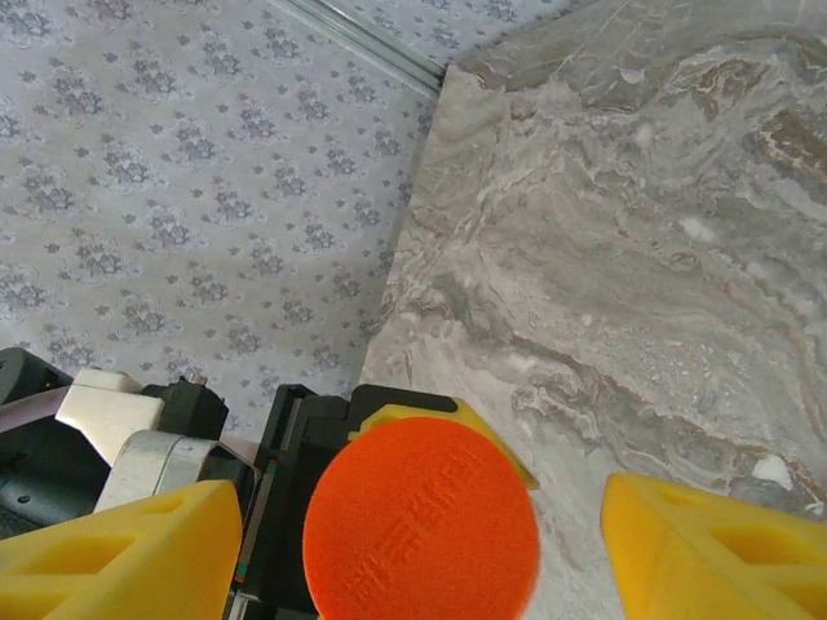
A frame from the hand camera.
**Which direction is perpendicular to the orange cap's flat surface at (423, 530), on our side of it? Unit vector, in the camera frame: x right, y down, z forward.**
[-0.01, -0.47, -0.88]

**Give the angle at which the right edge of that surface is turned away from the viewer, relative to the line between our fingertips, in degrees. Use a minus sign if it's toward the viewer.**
0

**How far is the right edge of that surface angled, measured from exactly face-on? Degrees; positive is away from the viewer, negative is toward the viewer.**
0

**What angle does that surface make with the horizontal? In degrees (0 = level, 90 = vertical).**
52°

